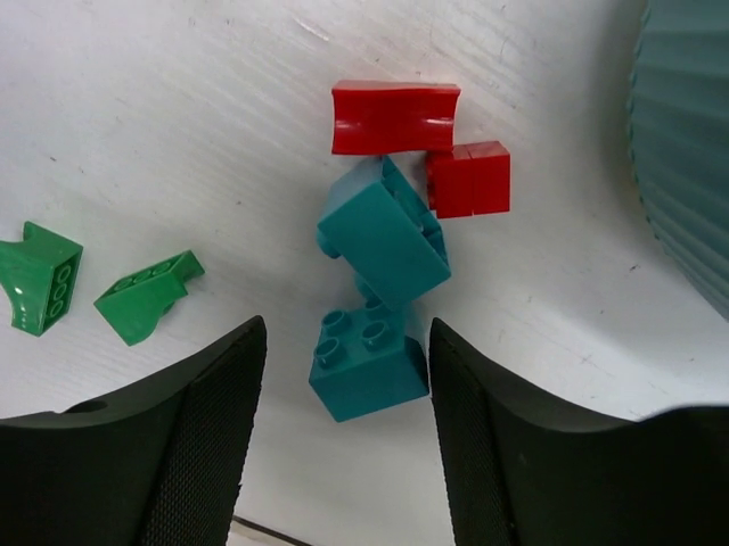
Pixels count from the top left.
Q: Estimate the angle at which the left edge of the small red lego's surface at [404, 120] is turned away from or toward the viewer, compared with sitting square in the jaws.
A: toward by 14°
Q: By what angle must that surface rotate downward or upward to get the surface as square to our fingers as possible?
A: turn it down by 27°
